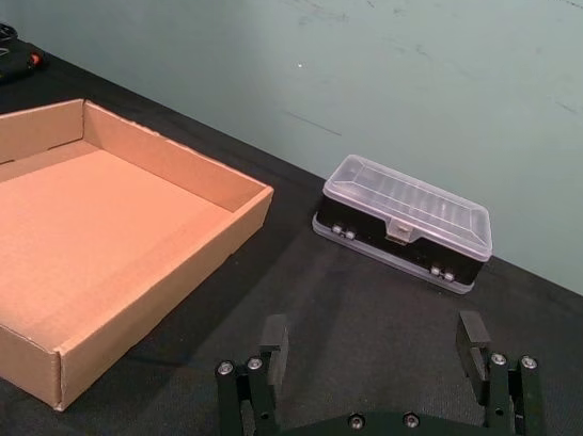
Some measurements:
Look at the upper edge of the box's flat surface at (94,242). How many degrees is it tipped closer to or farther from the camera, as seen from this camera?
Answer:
farther by 50 degrees
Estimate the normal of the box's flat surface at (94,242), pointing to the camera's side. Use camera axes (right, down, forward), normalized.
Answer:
x=0.26, y=-0.80, z=-0.54
